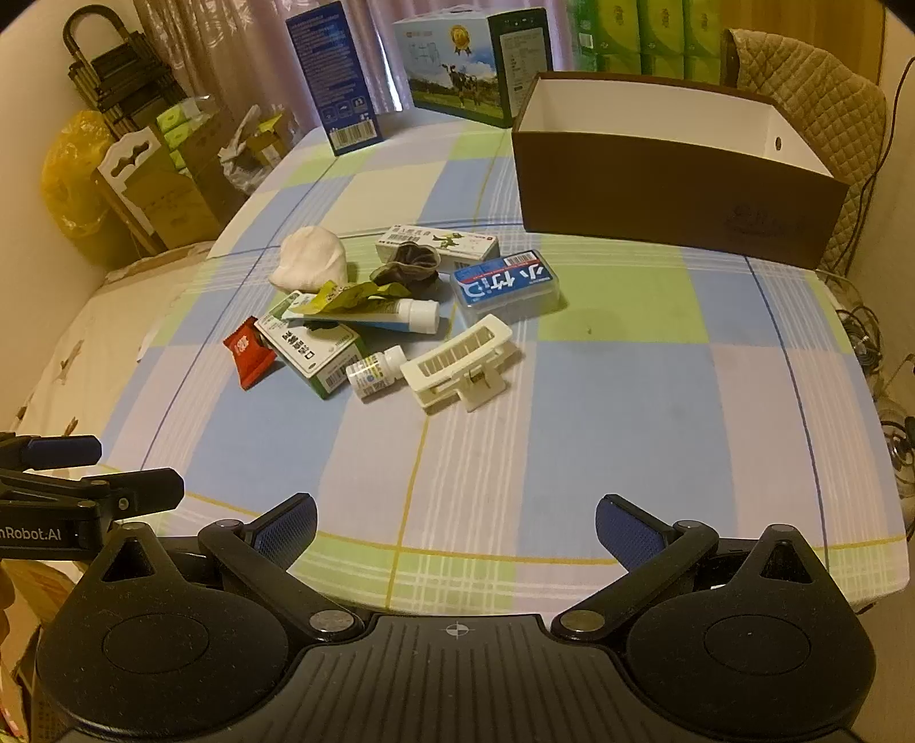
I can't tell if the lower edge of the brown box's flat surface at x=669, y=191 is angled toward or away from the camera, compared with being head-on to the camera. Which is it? Away from the camera
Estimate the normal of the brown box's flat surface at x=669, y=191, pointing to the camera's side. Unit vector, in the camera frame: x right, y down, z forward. [-0.25, 0.82, -0.52]
